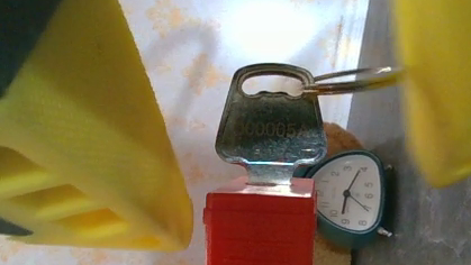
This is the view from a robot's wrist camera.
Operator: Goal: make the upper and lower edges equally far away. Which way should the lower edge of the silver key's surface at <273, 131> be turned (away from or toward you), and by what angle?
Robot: Turn it away from me by 15°
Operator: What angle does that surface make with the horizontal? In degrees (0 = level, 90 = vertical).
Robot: 81°
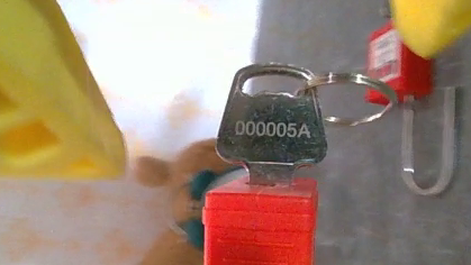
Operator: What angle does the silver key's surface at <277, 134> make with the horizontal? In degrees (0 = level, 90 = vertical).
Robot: 70°
